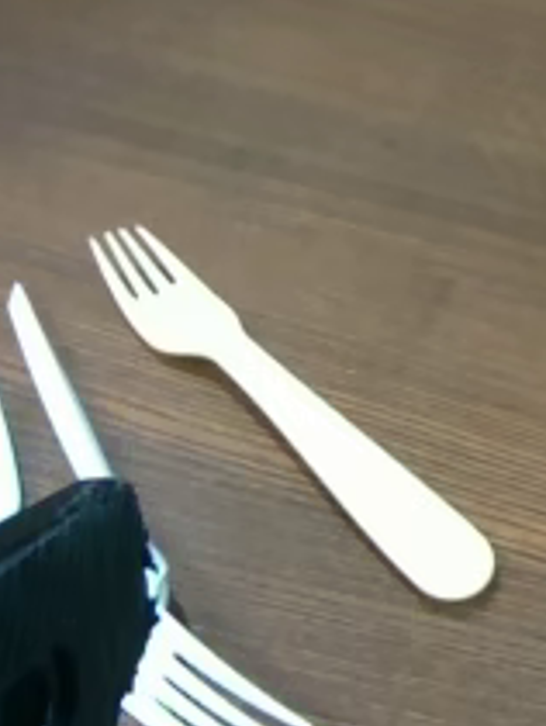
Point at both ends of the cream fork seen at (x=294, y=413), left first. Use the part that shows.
(x=100, y=232) and (x=483, y=586)
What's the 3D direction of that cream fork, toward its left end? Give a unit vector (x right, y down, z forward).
[-0.60, -0.56, 0.57]
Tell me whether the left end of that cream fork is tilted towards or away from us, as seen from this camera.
Away
